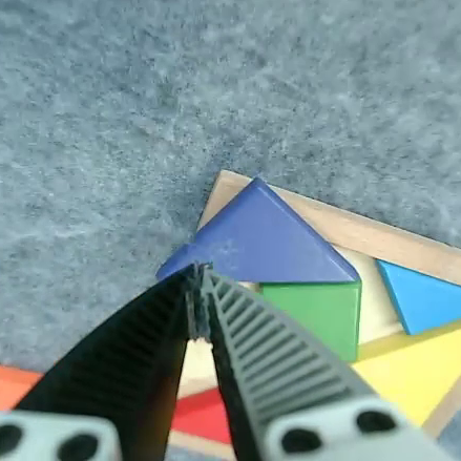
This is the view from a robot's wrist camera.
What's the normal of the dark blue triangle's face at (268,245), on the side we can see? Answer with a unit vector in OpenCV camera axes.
(0.00, 0.42, -0.91)
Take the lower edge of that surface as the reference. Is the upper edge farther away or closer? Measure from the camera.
Closer.
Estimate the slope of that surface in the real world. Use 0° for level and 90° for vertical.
2 deg.
